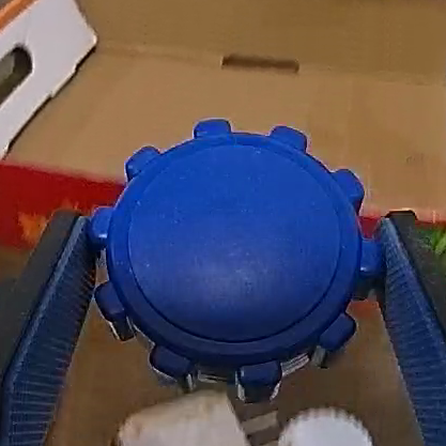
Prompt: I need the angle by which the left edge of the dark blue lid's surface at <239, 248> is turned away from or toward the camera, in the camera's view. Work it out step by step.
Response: Normal (right, down, forward): x=0.01, y=-0.38, z=-0.93
Result: Toward by 2°.

